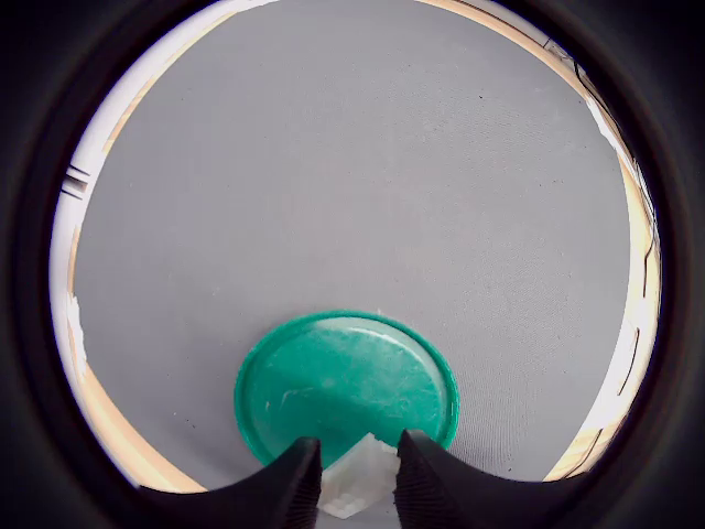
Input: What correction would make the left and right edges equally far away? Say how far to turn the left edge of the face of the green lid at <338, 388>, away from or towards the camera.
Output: Turn it towards the camera by 4 deg.
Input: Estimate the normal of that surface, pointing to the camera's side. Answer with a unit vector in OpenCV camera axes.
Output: [-0.02, -0.10, -0.99]
